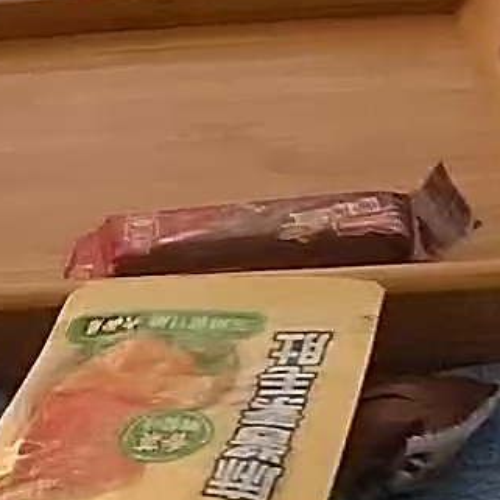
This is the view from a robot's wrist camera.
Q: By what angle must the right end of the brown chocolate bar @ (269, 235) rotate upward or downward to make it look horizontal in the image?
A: turn it downward by 4 deg
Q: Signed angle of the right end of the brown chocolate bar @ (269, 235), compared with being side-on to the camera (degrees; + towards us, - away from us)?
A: -1
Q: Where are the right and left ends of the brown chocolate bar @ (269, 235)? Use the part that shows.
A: (474, 220) and (64, 251)
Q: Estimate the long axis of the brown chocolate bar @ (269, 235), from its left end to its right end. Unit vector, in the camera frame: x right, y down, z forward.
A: x=1.00, y=-0.08, z=0.00
